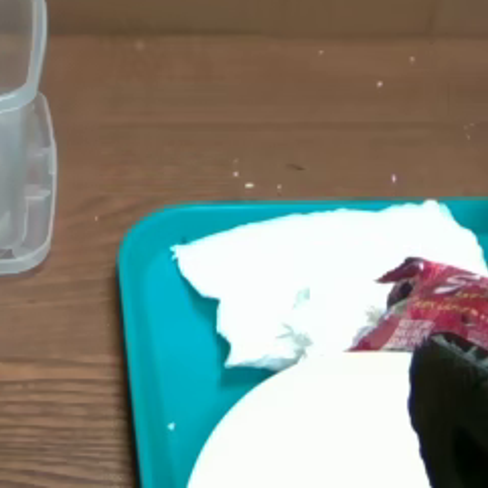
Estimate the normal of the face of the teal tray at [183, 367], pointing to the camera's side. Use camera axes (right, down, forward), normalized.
x=0.14, y=-0.75, z=-0.64
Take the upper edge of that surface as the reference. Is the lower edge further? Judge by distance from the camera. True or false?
false
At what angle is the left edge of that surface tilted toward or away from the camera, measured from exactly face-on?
7° toward the camera
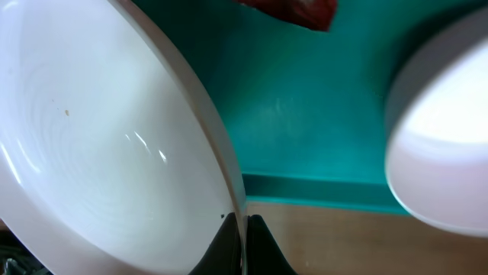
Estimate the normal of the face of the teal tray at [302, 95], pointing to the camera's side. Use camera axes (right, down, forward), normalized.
x=-0.15, y=0.58, z=-0.80
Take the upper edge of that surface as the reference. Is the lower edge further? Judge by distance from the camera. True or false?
true
